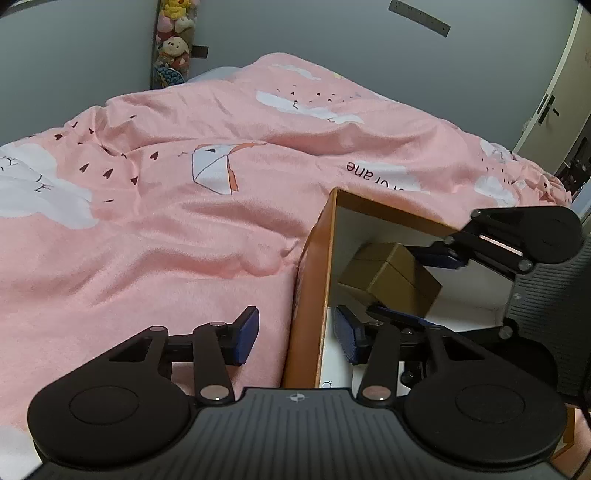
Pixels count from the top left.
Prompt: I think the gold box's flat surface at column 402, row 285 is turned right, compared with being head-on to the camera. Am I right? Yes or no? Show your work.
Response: Normal (right, down, forward): (0.28, -0.07, -0.96)
Result: Yes

